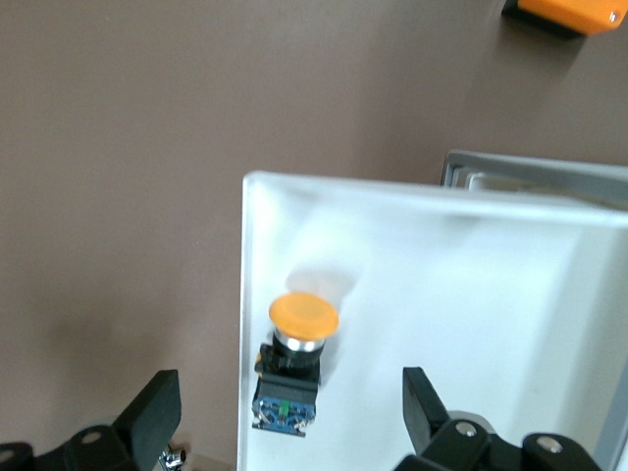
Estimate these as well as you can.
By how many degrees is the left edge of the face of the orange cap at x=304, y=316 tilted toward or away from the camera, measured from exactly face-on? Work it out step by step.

Normal (right, down, forward): [0.17, -0.72, -0.68]
Result: 11° toward.

